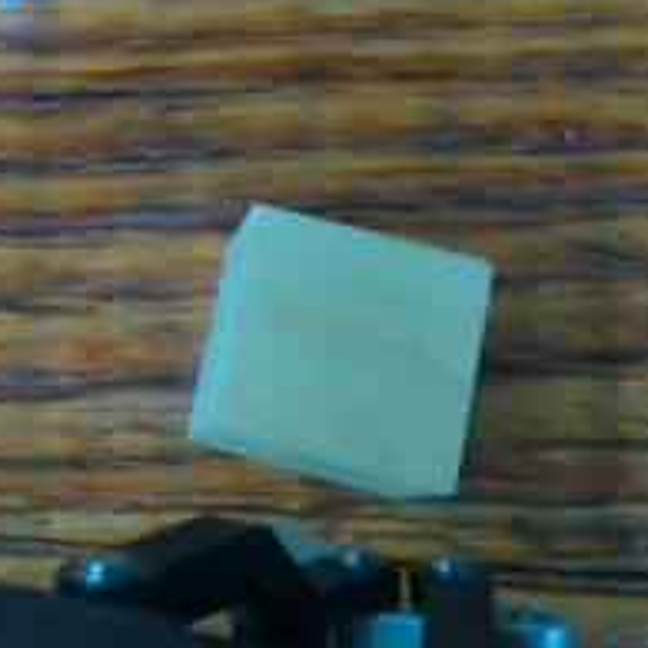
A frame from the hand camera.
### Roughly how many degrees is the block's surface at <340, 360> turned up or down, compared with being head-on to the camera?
up by 2 degrees

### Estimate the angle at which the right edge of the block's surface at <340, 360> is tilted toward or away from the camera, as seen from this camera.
away by 8 degrees

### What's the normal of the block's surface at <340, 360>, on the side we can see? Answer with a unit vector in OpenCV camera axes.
[0.12, -0.05, -0.99]

